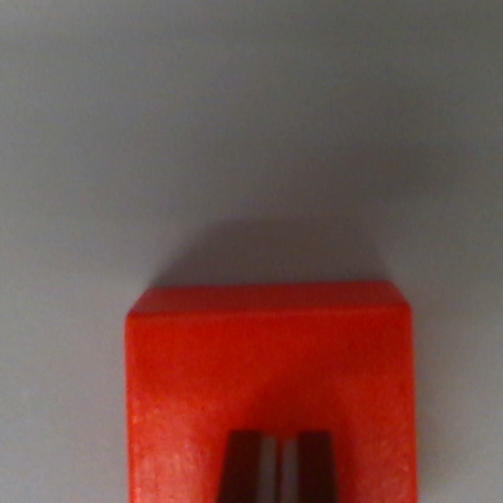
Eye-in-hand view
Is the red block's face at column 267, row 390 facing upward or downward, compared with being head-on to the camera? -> downward
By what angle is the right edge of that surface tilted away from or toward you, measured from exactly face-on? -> 0 deg
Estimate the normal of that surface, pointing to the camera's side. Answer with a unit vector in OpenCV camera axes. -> x=-0.01, y=0.13, z=-0.99
